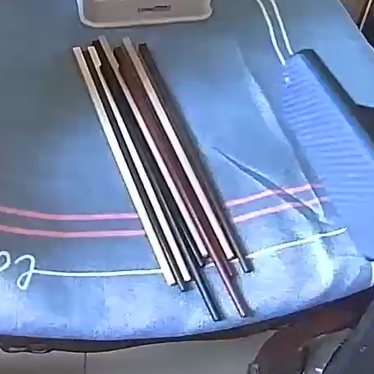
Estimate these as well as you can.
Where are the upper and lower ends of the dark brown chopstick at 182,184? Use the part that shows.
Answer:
116,50 and 247,316
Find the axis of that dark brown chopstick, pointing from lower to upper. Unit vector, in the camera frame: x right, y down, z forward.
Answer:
[-0.39, -0.78, 0.49]
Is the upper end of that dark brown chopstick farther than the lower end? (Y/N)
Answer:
Y
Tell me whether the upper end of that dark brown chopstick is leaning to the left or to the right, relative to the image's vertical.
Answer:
Left.
